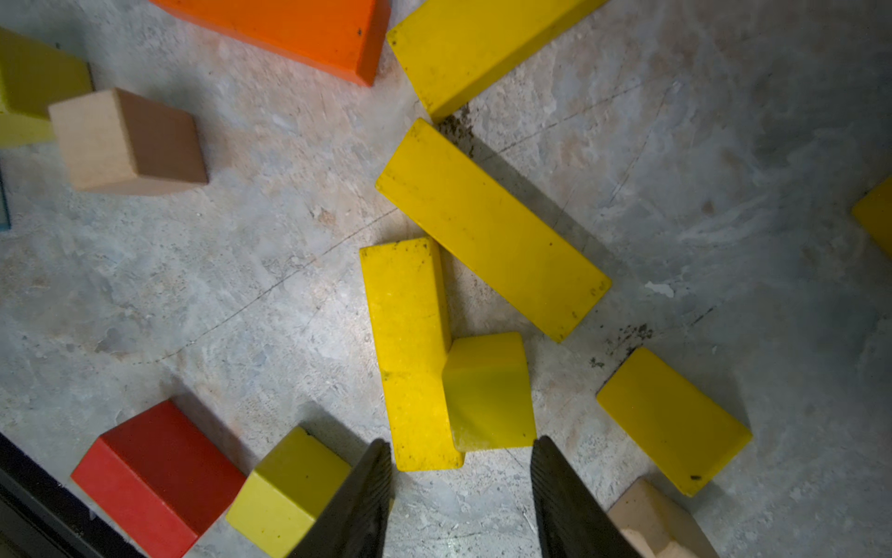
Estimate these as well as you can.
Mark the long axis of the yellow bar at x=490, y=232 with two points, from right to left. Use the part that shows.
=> x=584, y=316 and x=397, y=148
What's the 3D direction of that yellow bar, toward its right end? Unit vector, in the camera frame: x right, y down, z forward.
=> (0.77, 0.63, 0.04)
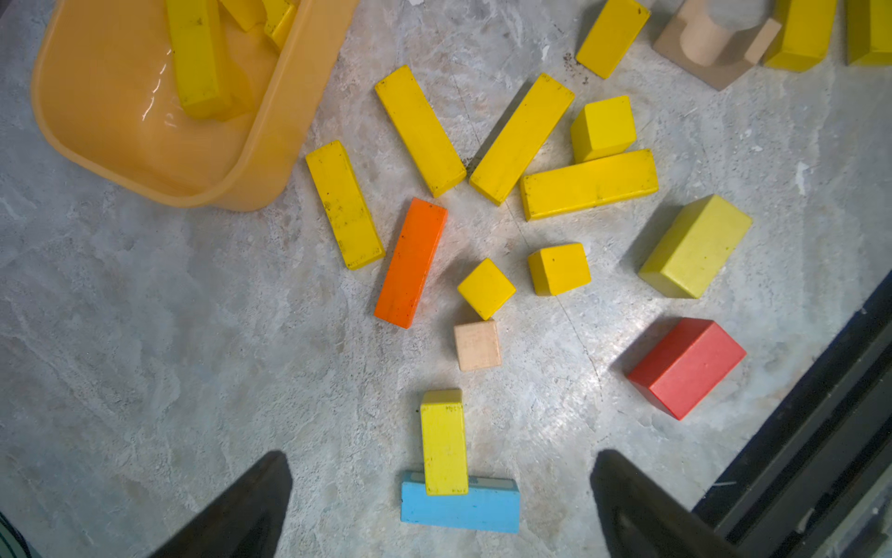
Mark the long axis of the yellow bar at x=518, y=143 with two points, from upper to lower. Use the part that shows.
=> x=557, y=80 and x=486, y=197
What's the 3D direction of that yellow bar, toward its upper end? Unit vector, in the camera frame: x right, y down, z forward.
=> (0.54, -0.84, -0.01)
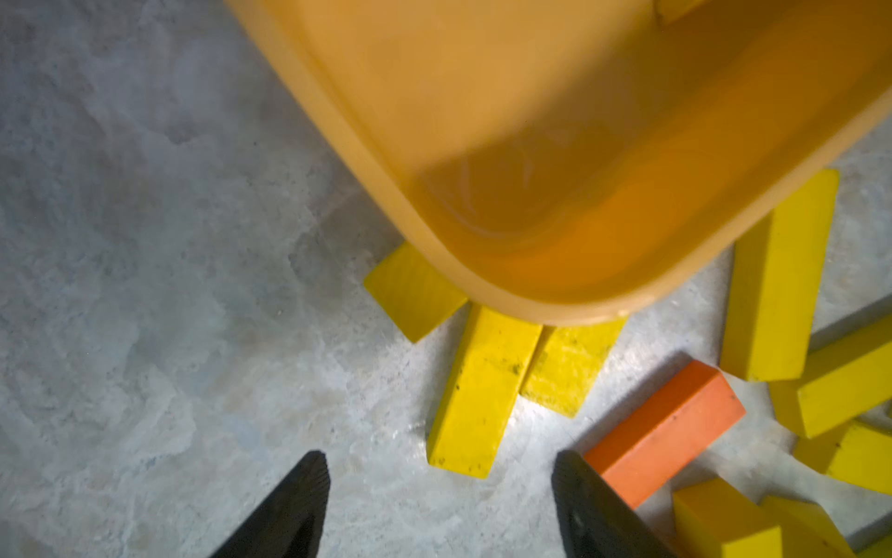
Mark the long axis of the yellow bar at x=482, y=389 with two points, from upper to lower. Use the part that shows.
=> x=510, y=312 and x=451, y=476
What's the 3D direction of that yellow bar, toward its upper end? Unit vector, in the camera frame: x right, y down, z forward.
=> (0.33, -0.94, -0.11)
